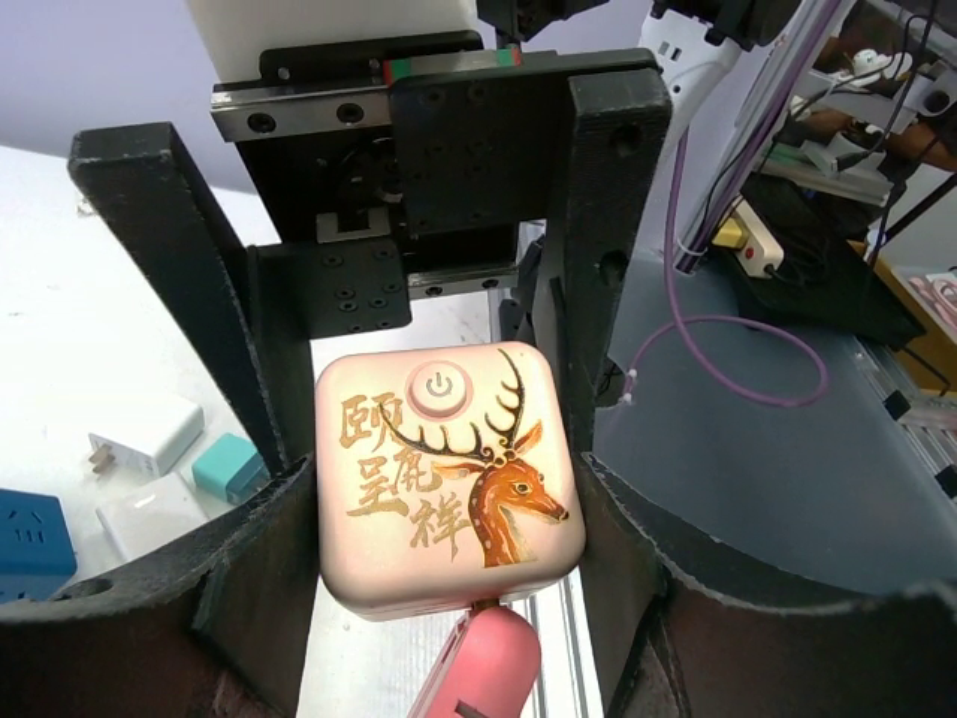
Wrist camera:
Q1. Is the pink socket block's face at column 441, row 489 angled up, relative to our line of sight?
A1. yep

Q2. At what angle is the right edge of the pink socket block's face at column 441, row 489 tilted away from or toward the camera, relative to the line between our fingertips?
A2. away by 5°

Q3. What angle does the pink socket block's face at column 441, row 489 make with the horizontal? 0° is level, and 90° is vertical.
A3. 22°

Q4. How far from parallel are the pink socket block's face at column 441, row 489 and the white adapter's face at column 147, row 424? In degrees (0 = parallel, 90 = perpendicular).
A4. 22°

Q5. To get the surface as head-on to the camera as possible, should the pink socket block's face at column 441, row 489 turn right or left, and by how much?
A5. turn it left by 1°

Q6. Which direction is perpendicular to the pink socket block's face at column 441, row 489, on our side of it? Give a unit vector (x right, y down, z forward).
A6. (0.08, -0.44, -0.89)

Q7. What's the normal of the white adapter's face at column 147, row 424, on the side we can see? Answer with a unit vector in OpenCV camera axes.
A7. (0.24, -0.70, -0.67)

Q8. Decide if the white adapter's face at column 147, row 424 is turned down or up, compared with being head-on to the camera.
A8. up

